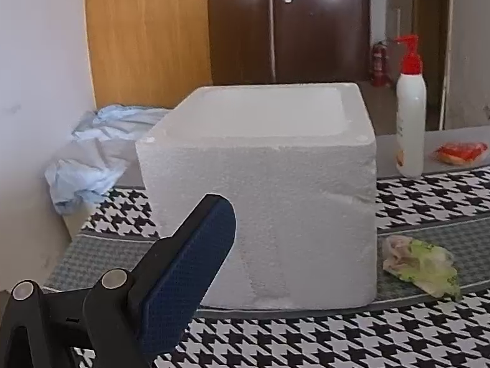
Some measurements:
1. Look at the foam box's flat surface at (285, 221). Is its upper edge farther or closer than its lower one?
Closer
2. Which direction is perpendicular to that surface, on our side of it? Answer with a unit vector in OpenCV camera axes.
(-0.18, 0.48, -0.86)
